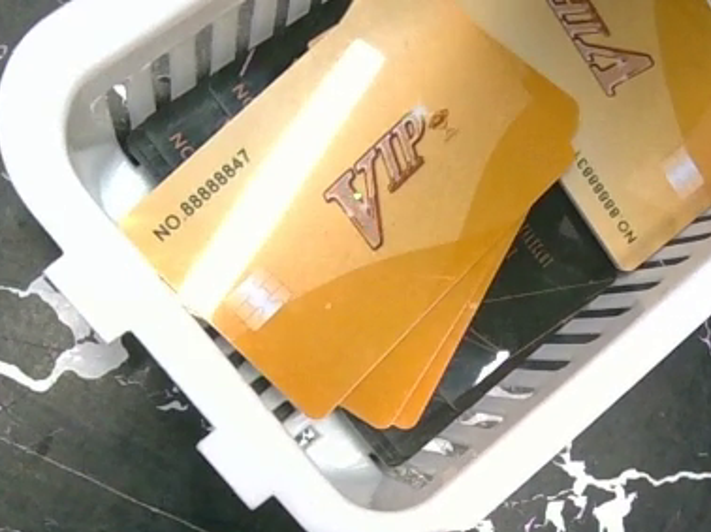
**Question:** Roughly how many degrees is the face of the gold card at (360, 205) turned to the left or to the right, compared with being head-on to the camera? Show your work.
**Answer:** Normal (right, down, forward): x=0.20, y=-0.18, z=-0.96
Result: 13 degrees to the right

